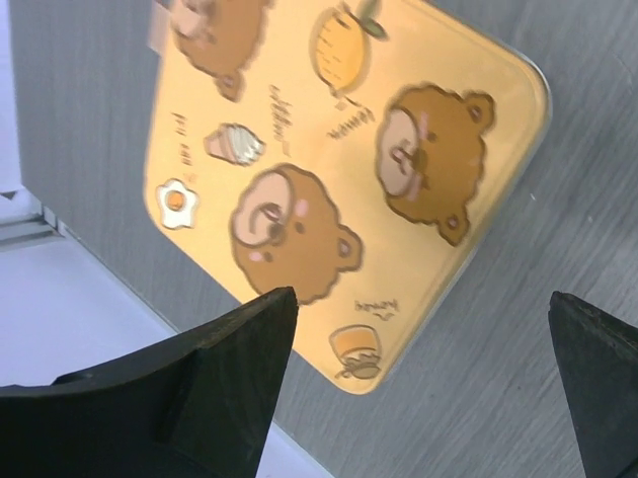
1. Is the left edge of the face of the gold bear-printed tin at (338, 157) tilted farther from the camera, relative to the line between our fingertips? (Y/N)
Y
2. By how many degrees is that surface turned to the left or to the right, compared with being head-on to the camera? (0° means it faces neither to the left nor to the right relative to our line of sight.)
36° left
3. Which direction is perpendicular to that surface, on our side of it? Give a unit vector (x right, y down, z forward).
(-0.62, 0.26, -0.74)
